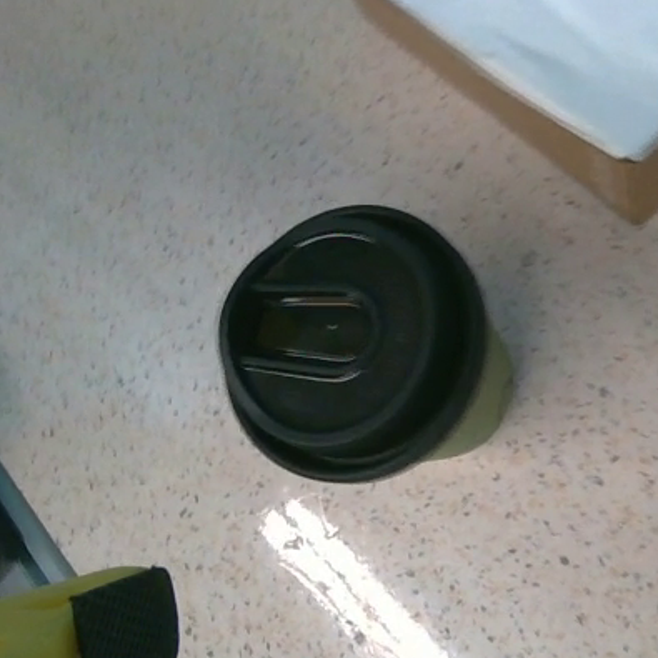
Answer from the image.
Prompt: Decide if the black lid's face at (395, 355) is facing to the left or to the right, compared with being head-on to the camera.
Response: Left

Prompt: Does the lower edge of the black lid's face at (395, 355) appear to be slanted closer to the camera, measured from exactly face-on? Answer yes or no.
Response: Yes

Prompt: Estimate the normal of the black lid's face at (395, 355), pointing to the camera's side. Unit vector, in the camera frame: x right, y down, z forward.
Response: [-0.50, -0.27, -0.82]

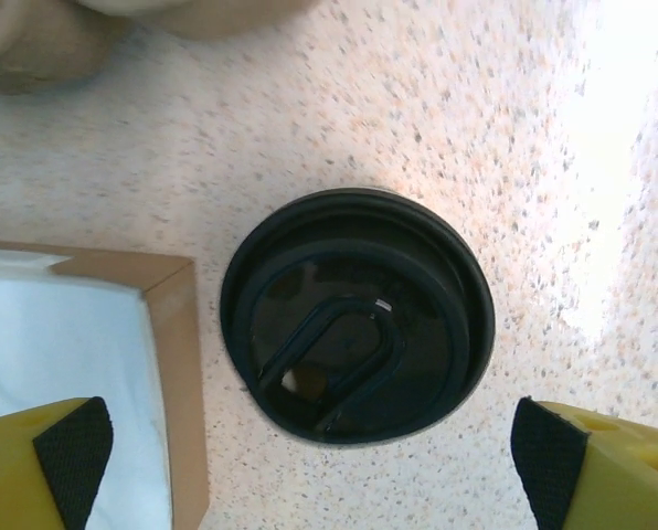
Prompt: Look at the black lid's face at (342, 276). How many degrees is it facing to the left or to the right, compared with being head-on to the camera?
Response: Left by 7 deg

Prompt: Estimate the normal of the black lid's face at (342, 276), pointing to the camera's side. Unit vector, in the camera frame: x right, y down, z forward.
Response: [-0.14, 0.35, -0.93]

